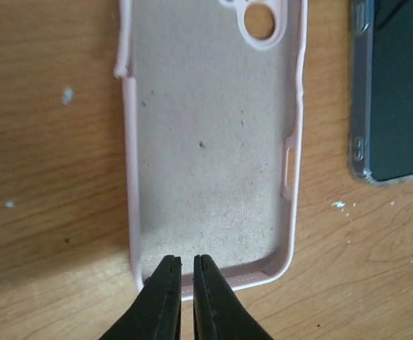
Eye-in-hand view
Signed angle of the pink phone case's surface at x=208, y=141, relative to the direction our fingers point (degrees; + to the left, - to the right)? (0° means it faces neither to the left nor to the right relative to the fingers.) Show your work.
Normal (right, down, forward): (0.40, 0.11, -0.91)
Fingers: (-0.06, -0.42, 0.91)
Result: -20
